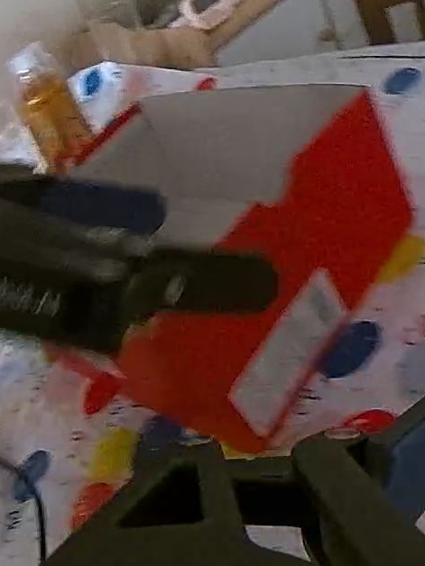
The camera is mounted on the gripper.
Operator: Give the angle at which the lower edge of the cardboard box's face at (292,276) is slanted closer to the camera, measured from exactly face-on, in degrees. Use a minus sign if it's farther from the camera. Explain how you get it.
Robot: Normal (right, down, forward): [0.63, 0.11, -0.77]
Result: -8
